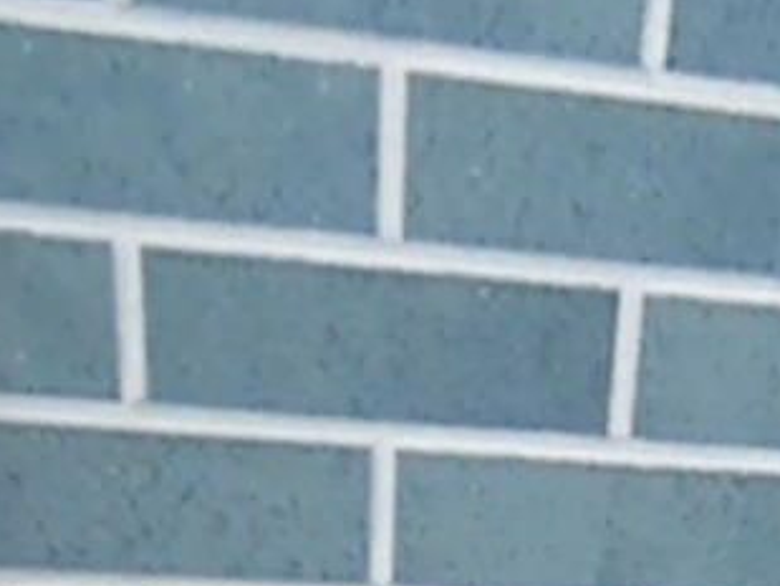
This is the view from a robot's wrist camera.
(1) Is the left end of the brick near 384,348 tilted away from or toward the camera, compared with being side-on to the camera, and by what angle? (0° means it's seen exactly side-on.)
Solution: 5 degrees toward
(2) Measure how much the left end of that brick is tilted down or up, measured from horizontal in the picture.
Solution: 6 degrees up
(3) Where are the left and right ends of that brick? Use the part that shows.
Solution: 146,324 and 611,372
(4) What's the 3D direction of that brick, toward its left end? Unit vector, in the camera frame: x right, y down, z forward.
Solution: x=-0.99, y=-0.07, z=-0.09
